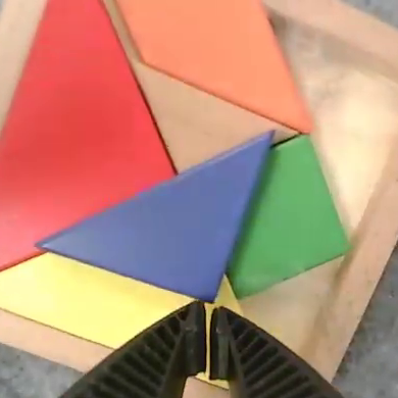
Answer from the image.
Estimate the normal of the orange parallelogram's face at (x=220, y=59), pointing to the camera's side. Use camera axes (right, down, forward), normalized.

[-0.02, 0.07, -1.00]

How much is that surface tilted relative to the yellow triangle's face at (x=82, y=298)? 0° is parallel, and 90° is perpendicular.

3°

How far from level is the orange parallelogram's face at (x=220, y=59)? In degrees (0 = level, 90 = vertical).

2°

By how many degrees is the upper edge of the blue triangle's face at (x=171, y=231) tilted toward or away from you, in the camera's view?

4° toward me

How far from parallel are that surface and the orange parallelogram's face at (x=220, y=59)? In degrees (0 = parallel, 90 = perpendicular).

4°

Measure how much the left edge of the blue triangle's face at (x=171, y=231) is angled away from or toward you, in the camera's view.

7° away from me

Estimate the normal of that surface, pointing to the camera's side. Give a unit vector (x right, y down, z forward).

[-0.06, 0.01, -1.00]

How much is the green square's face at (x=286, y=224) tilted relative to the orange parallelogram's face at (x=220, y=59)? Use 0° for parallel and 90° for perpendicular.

1°

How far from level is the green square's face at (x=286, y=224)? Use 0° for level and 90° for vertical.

2°

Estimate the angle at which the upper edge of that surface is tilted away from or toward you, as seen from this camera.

6° toward me

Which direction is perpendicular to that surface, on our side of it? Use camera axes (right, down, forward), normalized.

[-0.01, 0.05, -1.00]

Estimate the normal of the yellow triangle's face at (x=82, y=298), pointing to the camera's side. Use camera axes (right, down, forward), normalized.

[-0.02, 0.02, -1.00]

